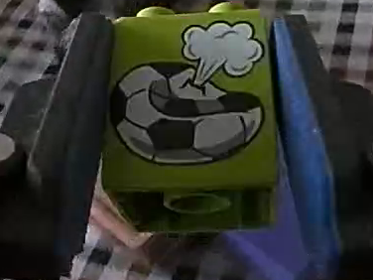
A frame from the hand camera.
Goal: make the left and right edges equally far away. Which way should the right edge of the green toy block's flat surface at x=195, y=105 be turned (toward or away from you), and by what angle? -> turn it away from me by 5 degrees
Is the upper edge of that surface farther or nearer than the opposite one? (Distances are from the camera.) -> farther
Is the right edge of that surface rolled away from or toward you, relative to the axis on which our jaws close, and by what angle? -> toward me by 6 degrees
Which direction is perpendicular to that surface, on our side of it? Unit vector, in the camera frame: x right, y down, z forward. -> (-0.09, -0.37, -0.92)
